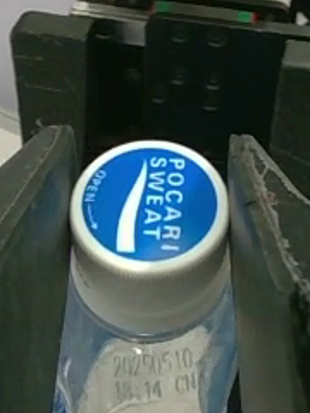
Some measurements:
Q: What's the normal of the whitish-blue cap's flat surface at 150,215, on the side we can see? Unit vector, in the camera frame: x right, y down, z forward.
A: (0.01, -0.60, -0.80)
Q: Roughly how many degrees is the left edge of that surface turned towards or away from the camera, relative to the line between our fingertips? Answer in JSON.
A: {"direction": "towards", "degrees": 2}
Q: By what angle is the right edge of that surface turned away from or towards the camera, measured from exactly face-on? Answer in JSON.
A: {"direction": "away", "degrees": 1}
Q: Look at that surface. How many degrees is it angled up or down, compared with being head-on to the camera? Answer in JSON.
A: {"direction": "up", "degrees": 36}
